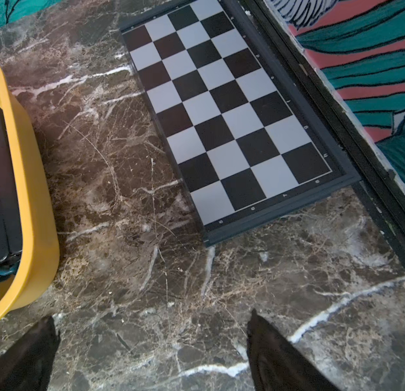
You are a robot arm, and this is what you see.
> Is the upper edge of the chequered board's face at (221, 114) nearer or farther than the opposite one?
Farther
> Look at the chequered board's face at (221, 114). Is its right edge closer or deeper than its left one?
Deeper
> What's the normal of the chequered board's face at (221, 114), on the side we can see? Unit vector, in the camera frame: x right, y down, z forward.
x=0.09, y=-0.31, z=-0.95
